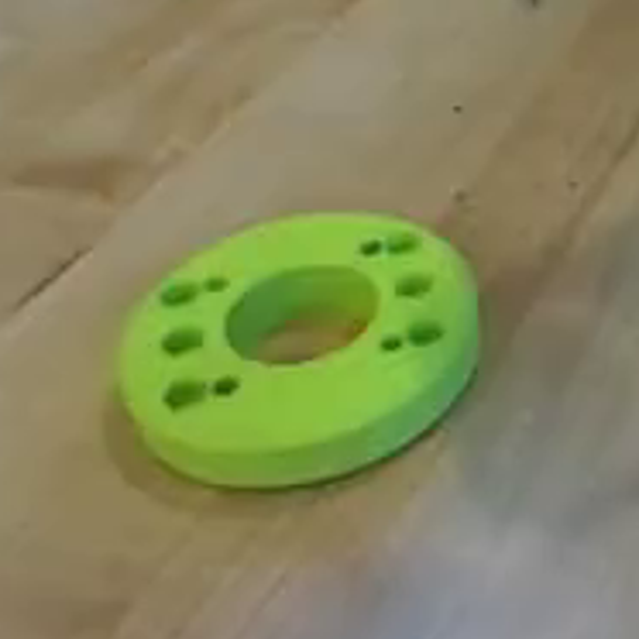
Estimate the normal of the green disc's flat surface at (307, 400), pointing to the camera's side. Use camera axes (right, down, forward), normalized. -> x=-0.19, y=-0.70, z=-0.69
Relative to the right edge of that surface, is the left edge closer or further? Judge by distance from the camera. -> Further.
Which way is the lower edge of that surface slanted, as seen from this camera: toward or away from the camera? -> Toward.
